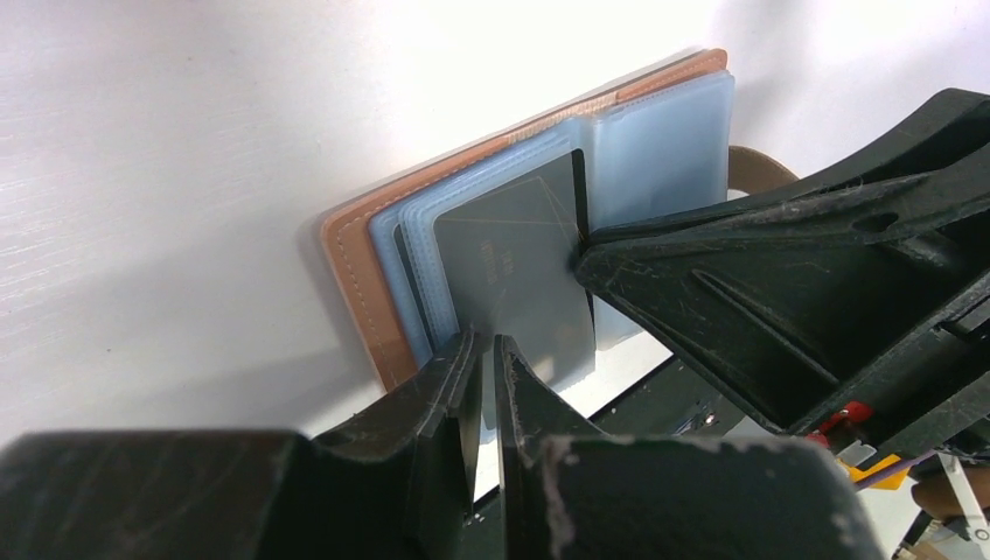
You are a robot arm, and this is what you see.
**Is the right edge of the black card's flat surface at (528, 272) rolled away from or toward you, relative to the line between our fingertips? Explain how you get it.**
Normal (right, down, forward): (0.56, 0.38, -0.73)
Line between the fingertips: (1.00, 0.00, -0.03)
Result: Away

